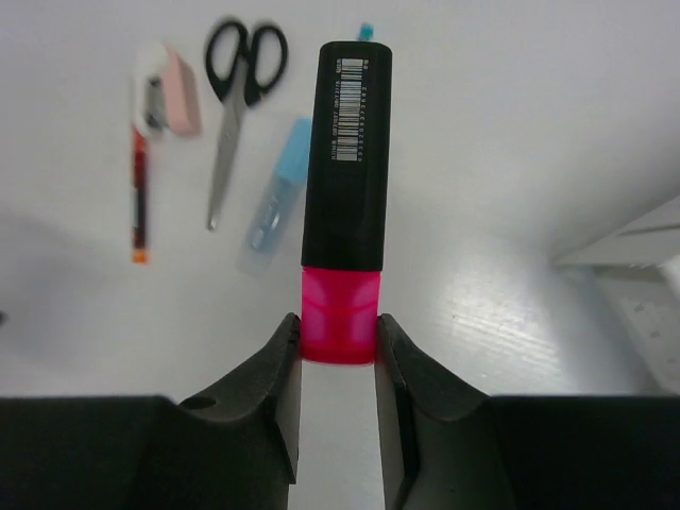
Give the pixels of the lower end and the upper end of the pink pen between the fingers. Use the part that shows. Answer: (333, 363) and (357, 41)
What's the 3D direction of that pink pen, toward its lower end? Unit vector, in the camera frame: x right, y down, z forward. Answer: x=-0.07, y=1.00, z=-0.04
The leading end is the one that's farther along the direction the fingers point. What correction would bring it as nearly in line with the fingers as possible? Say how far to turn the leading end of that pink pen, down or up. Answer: turn it 40° down
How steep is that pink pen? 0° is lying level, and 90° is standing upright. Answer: 2°
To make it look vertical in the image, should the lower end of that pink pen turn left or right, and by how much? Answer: turn it 4° right
